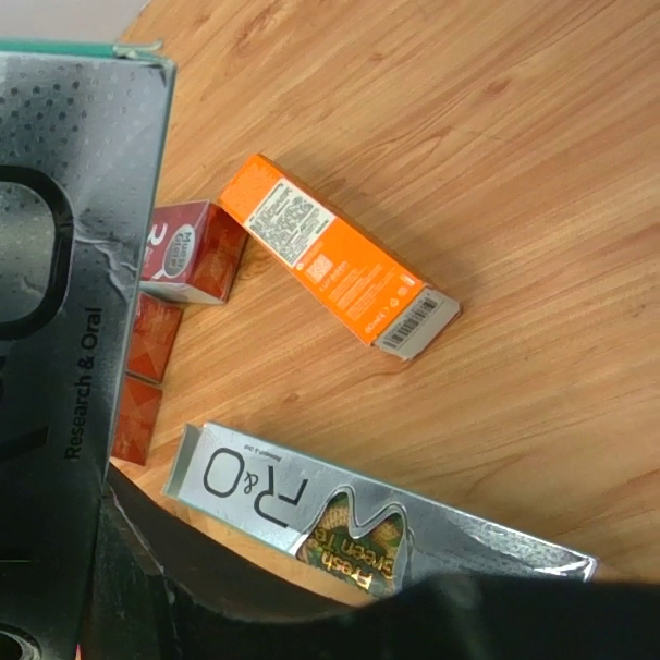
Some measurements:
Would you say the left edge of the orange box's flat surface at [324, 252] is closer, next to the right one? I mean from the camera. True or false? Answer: false
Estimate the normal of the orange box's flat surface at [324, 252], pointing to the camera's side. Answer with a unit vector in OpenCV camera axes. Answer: [-0.57, -0.31, -0.76]
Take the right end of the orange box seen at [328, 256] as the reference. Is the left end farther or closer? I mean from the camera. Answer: farther
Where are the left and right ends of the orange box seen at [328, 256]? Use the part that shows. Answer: [234, 175] and [429, 344]
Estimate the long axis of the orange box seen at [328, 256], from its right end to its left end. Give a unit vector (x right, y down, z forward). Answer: [-0.53, -0.59, 0.62]
